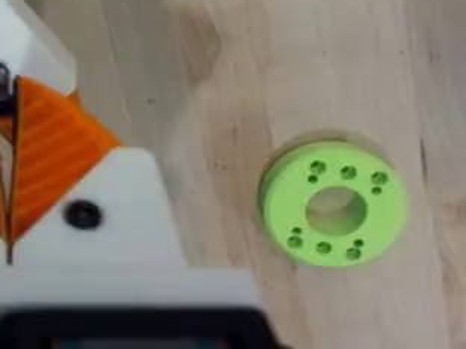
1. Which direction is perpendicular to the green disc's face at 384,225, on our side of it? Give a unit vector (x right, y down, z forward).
[0.21, 0.40, -0.89]
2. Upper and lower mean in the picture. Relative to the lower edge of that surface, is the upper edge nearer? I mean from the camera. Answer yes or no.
Yes.
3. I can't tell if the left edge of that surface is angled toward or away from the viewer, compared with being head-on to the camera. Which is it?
Toward.
